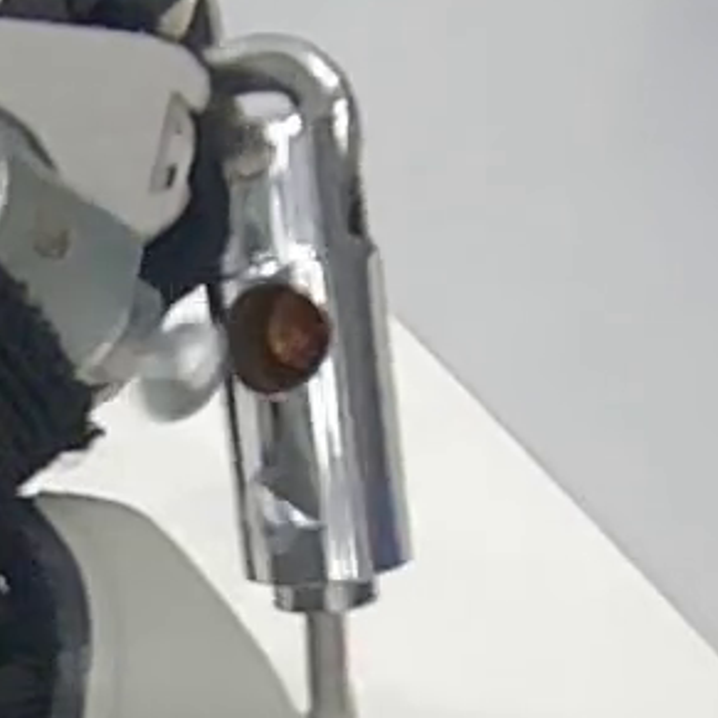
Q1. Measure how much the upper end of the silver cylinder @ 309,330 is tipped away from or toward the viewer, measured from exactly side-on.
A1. 3 deg toward the viewer.

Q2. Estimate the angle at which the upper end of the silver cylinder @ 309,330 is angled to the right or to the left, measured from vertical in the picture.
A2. 5 deg to the left.

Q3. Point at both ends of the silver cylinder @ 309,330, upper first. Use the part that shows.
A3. 279,32 and 334,609

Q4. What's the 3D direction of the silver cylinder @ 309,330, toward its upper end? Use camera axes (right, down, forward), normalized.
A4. [-0.10, -0.99, -0.07]

